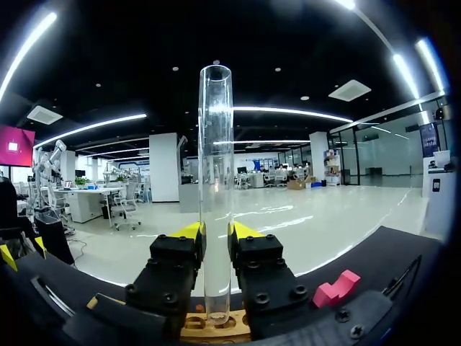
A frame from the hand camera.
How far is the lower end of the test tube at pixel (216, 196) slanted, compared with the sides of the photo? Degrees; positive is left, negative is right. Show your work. Ends: lower (220, 325); upper (215, 64)
Result: -1
